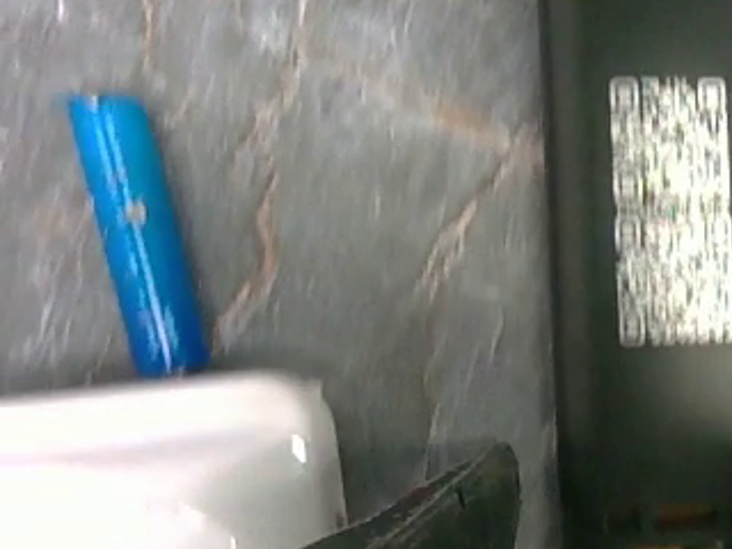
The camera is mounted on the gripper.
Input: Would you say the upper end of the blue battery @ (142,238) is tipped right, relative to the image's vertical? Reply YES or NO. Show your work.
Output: Ends: upper (102,93); lower (179,373)
Result: NO
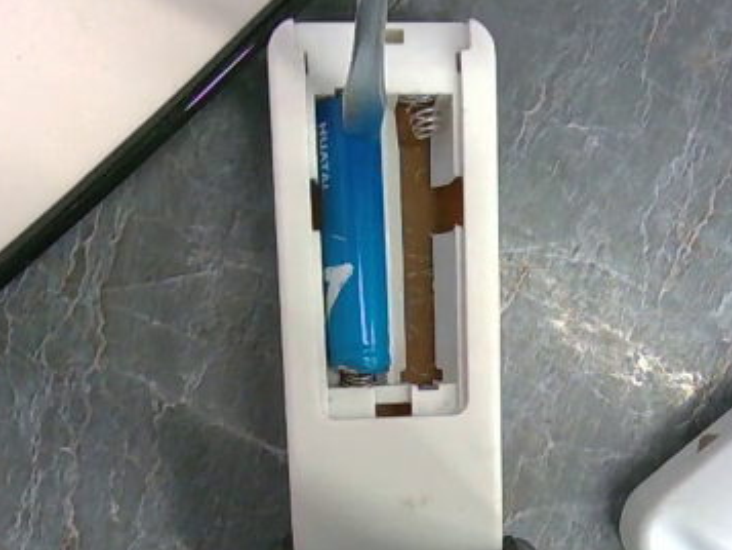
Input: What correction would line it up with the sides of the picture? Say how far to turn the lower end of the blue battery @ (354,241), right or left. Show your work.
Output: Ends: lower (362,377); upper (345,95)
Result: turn it left by 3°
